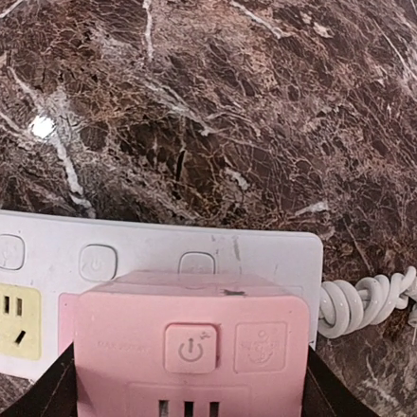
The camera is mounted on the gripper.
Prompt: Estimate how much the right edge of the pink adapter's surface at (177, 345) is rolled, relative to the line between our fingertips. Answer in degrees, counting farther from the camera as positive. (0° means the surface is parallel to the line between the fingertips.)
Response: 3

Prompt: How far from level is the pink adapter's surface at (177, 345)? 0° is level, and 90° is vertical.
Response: 4 deg

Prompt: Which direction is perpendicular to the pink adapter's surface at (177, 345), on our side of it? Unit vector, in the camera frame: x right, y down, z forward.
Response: x=0.11, y=-0.09, z=-0.99

